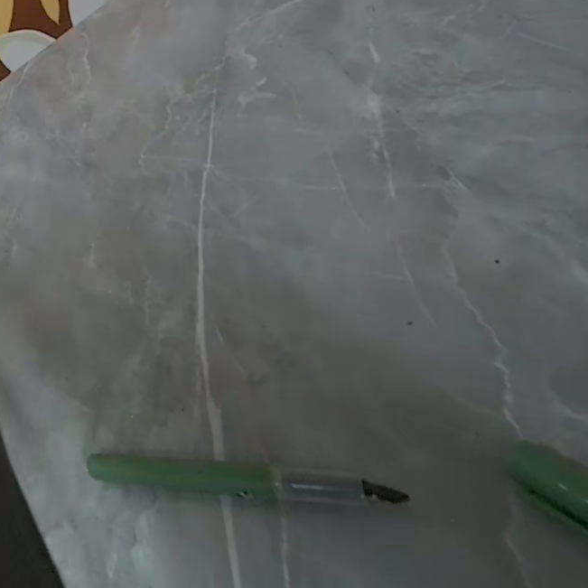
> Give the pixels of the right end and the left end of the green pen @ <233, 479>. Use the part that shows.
<408, 496> and <87, 465>
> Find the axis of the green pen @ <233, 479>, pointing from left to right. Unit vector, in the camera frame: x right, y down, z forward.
[0.99, -0.15, -0.06]
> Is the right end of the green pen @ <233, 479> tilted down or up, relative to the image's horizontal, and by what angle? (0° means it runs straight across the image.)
5° down
